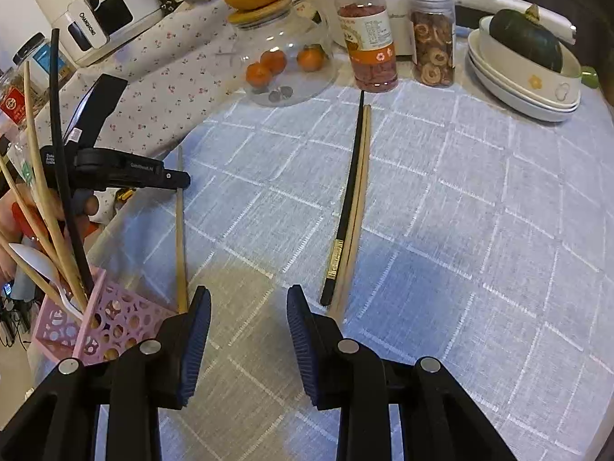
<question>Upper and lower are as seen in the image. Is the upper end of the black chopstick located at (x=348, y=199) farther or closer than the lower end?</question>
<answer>Farther.</answer>
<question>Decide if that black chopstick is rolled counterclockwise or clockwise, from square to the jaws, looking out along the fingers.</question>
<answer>Clockwise.</answer>
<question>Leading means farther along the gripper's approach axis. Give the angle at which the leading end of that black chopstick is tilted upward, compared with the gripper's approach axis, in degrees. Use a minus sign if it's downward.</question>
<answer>52</answer>
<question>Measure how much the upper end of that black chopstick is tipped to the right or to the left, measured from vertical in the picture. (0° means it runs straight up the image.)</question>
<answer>11° to the right.</answer>
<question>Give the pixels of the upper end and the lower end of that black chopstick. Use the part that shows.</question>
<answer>(x=363, y=91) and (x=323, y=306)</answer>
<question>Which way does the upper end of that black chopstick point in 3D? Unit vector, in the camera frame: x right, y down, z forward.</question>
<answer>x=0.25, y=-0.87, z=0.43</answer>
